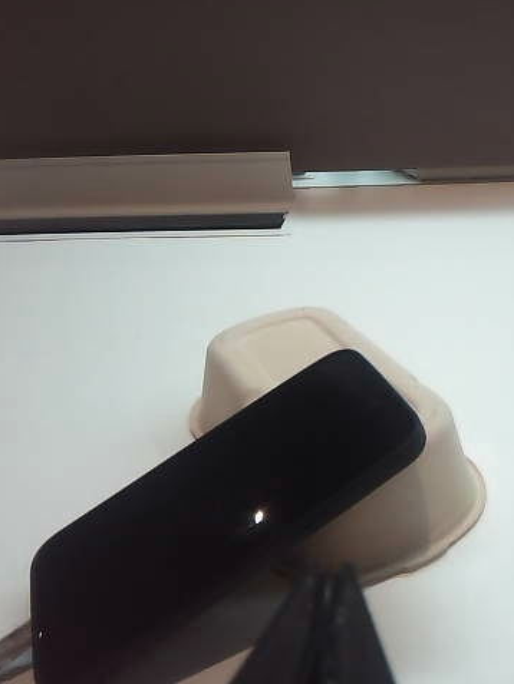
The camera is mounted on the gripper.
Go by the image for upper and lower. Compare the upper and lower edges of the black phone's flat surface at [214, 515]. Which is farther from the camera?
upper
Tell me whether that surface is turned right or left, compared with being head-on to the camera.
left
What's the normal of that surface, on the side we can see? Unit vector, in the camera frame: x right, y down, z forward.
(-0.43, -0.70, -0.57)
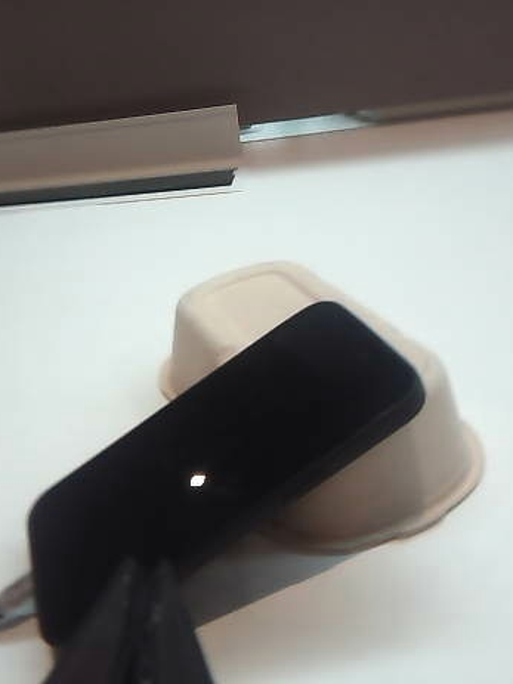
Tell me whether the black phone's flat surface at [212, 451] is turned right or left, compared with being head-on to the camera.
left
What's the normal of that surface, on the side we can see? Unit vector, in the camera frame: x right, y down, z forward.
(-0.40, -0.66, -0.64)
